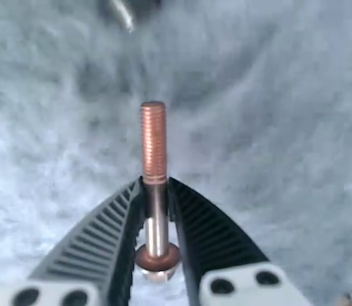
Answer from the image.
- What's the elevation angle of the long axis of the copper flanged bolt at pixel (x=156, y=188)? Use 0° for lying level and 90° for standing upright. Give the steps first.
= Ends: upper (x=152, y=101); lower (x=160, y=282)
Axis, lower to upper (right, down, forward): x=-0.03, y=-0.98, z=-0.18
Up: x=0.00, y=0.42, z=-0.91
Result: 14°
